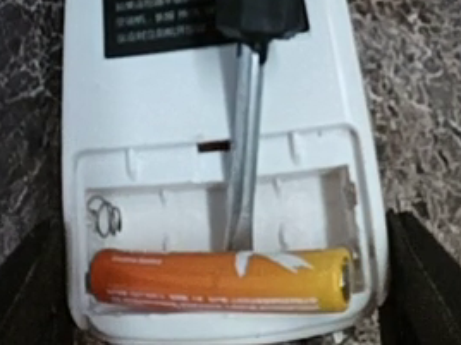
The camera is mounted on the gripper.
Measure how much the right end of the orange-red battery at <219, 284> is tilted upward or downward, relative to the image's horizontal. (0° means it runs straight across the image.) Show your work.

Ends: right <350, 281>; left <88, 276>
Result: 1 degree down

